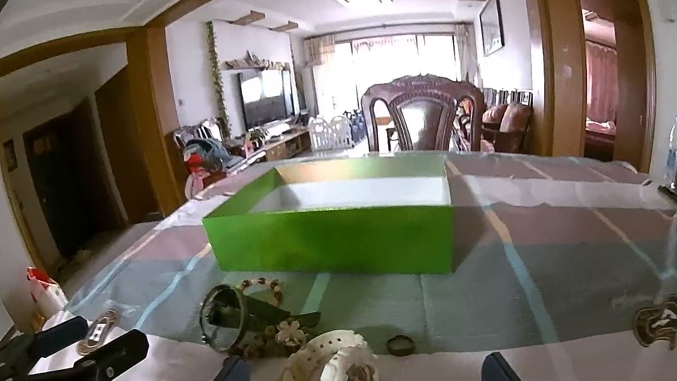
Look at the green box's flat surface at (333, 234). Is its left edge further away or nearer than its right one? Further away
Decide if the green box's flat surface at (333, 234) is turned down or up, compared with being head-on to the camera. Down
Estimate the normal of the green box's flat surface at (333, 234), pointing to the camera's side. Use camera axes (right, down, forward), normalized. [-0.25, 0.37, -0.89]
